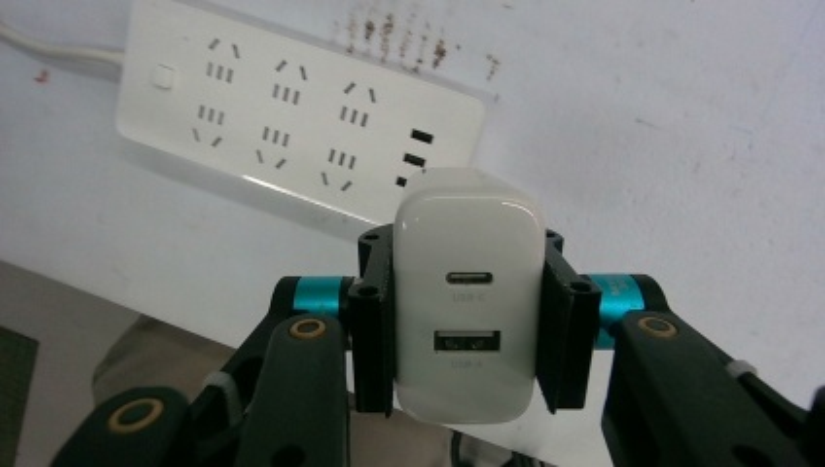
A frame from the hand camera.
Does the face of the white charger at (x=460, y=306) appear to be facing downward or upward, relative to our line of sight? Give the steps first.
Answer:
Normal (right, down, forward): [-0.01, 0.25, -0.97]
Result: Down
